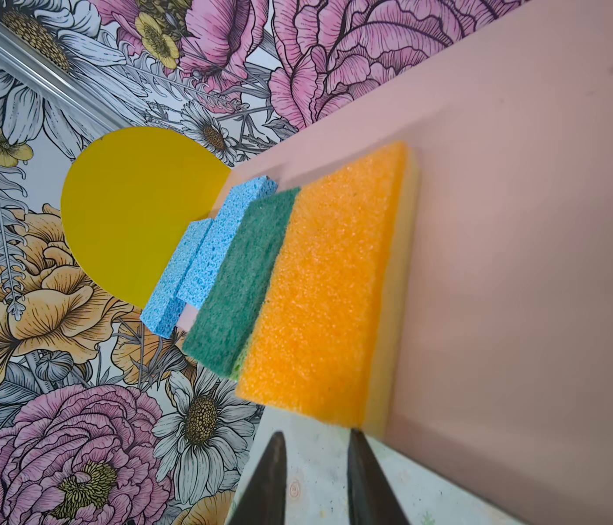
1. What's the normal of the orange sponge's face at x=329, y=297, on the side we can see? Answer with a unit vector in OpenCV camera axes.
x=-0.68, y=-0.44, z=-0.59
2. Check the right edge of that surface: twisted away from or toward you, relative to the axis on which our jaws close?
toward
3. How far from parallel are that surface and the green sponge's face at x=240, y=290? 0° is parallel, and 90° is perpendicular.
1°
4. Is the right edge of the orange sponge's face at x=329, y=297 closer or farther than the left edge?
closer
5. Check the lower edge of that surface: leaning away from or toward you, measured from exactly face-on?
toward
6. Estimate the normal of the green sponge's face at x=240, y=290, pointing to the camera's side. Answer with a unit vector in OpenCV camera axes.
x=-0.68, y=-0.45, z=-0.58
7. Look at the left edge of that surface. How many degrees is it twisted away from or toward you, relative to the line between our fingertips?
42° away
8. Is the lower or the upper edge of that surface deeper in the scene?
upper
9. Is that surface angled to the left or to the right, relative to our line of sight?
left
